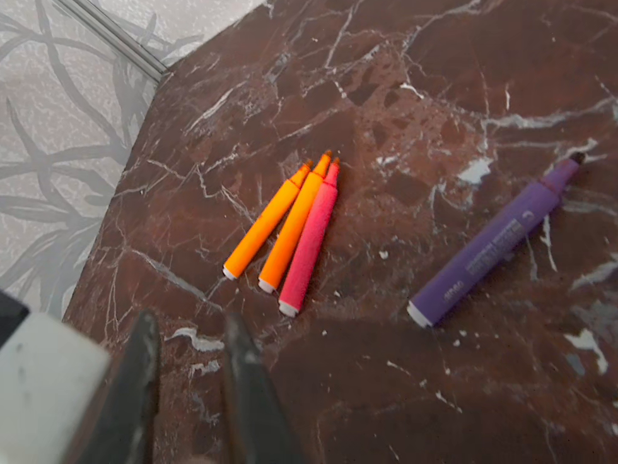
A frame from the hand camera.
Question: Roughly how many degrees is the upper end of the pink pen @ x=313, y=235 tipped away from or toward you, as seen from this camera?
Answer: Away by 15 deg.

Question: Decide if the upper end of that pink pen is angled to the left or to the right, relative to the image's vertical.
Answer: Right.

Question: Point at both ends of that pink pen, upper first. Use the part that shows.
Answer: x=339, y=160 and x=285, y=315

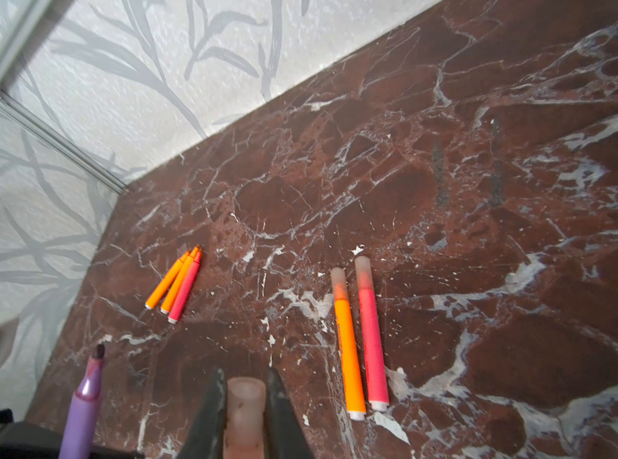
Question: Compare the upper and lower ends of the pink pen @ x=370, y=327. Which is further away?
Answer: Upper.

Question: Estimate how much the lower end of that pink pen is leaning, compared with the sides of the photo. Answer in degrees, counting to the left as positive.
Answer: -6

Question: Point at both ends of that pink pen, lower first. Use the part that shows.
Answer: x=379, y=411 and x=362, y=256

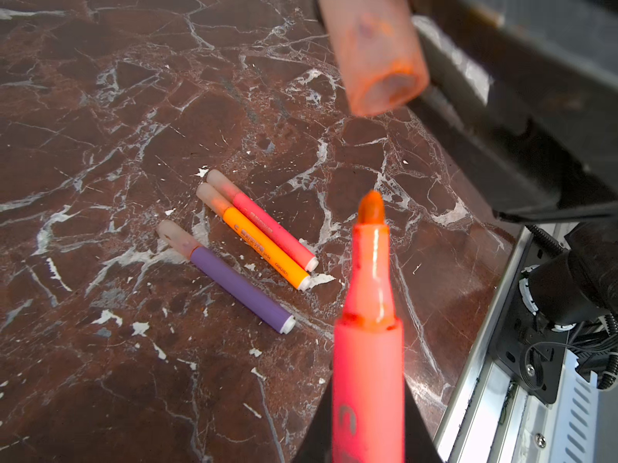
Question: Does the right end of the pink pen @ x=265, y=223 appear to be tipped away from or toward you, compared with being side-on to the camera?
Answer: Toward.

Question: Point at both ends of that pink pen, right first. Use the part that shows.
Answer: x=315, y=268 and x=208, y=172

